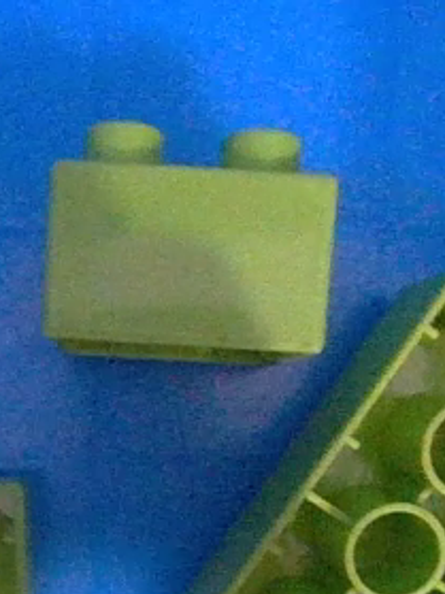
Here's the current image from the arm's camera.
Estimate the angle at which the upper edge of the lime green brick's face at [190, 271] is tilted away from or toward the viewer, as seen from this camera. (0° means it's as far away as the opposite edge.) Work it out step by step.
Normal (right, down, forward): [0.11, -0.11, -0.99]
Result: 8° away from the viewer
